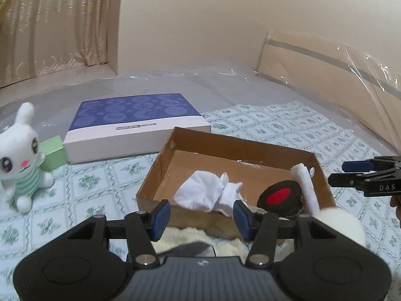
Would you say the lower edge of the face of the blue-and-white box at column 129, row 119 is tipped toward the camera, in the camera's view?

Yes.

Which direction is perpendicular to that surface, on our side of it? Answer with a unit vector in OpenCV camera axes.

(0.11, -0.83, -0.55)

